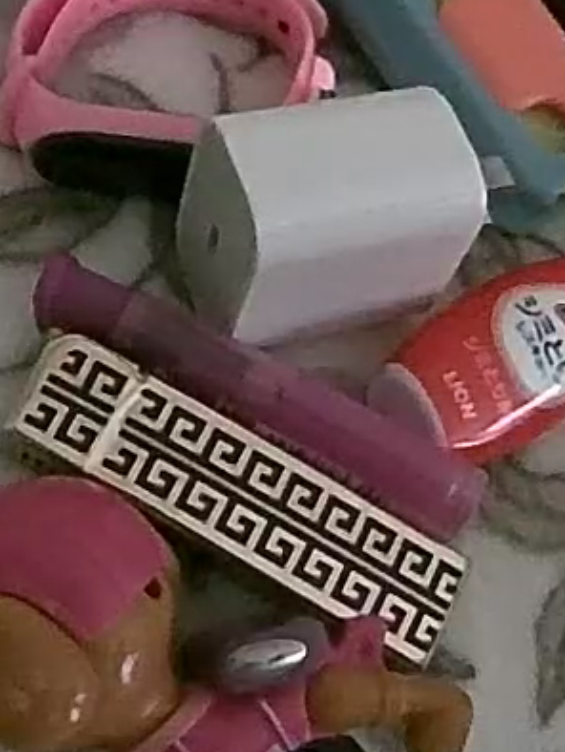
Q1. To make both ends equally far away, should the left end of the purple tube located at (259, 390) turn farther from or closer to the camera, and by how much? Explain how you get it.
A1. Ends: left (39, 273); right (474, 514)
Axis, right to left (right, down, forward): [-0.88, -0.47, -0.06]
Result: turn it farther from the camera by 3°

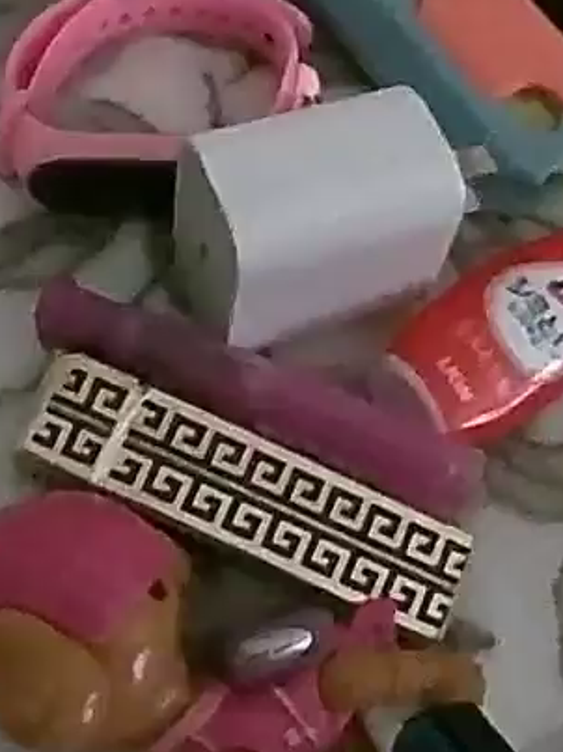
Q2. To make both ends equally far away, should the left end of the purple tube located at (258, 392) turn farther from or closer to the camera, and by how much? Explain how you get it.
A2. Ends: left (36, 300); right (478, 487)
Axis, right to left (right, down, forward): [-0.92, -0.38, -0.02]
Result: 0°

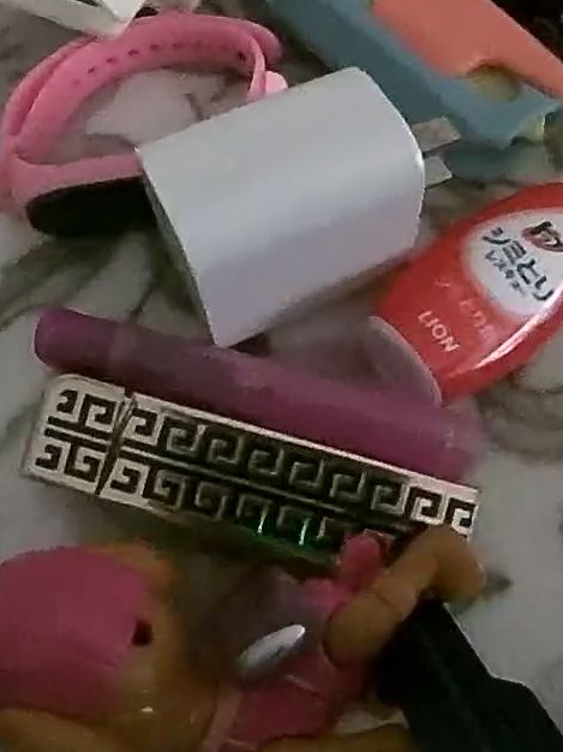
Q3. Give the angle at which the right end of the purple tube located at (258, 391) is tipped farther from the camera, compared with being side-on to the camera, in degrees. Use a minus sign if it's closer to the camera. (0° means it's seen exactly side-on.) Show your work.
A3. Ends: right (479, 452); left (35, 332)
Axis, left to right (right, down, forward): [0.96, 0.25, -0.07]
Result: -6

